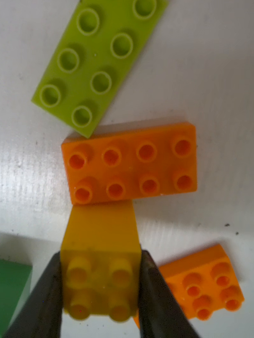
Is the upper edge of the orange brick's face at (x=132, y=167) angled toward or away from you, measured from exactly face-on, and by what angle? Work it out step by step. Normal (right, down, forward): [0.13, 0.31, -0.94]
Result: 18° toward me
